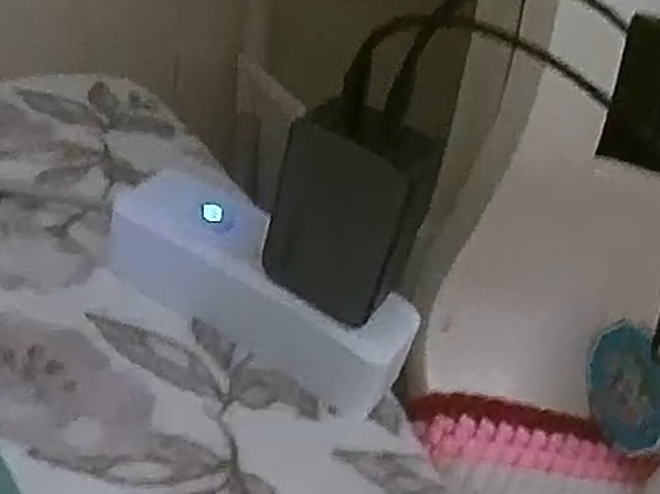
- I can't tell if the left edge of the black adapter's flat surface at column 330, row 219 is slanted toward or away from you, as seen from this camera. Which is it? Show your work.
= Normal (right, down, forward): (-0.36, 0.42, -0.83)
Result: Away from me
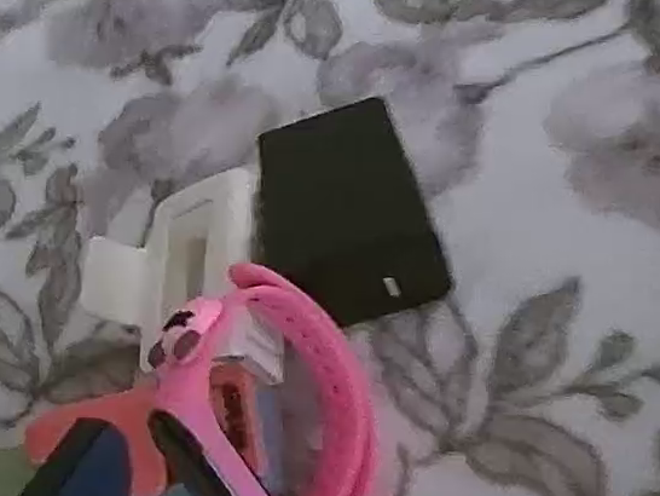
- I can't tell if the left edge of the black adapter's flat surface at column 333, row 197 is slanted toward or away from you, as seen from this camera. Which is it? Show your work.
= Normal (right, down, forward): (-0.28, -0.56, -0.78)
Result: Away from me
